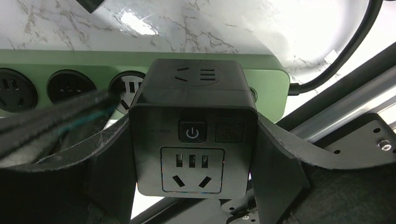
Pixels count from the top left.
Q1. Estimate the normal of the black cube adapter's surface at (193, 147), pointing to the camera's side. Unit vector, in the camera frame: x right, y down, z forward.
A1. (-0.01, 0.53, -0.85)

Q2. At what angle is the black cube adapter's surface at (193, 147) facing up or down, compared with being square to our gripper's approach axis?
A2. 26 degrees up

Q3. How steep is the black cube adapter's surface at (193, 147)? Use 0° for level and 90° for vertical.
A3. 9 degrees

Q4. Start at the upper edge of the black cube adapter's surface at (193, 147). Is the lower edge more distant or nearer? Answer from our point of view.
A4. More distant

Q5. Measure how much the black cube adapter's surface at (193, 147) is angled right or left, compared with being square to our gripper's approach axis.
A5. 1 degree left

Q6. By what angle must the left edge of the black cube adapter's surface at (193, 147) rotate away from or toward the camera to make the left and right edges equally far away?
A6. Turn it 2 degrees toward the camera

